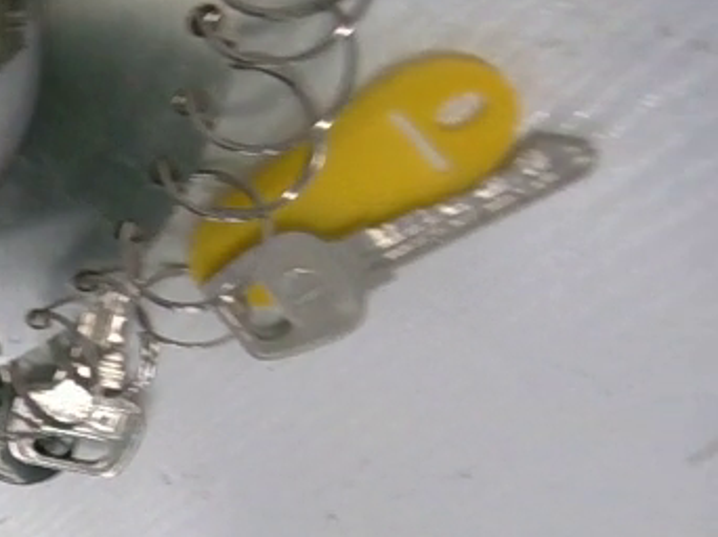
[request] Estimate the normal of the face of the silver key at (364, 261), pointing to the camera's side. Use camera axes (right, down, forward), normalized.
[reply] x=0.21, y=0.57, z=-0.79
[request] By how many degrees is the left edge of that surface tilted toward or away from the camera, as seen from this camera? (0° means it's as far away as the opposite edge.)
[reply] 15° toward.
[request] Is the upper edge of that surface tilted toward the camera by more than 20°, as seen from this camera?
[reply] Yes.
